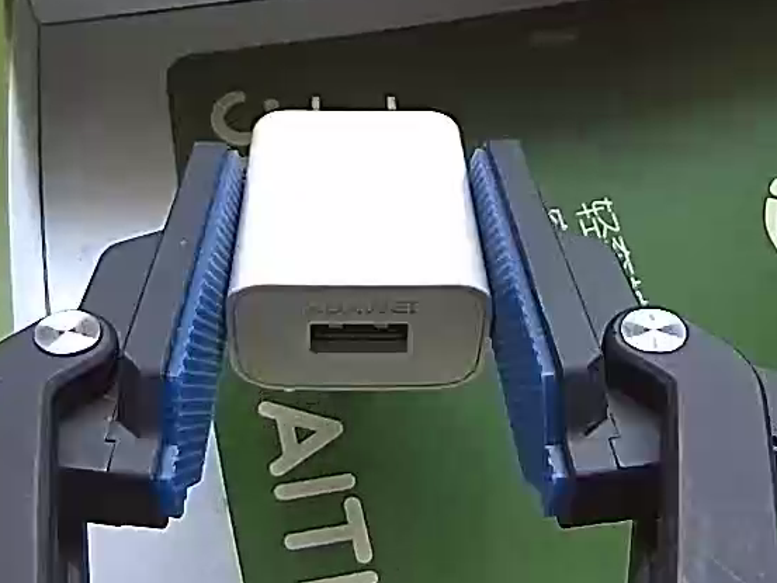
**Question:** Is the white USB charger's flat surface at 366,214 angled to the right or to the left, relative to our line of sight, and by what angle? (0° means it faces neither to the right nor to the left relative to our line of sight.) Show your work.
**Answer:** Normal (right, down, forward): [0.01, -0.64, -0.77]
Result: 1° left.

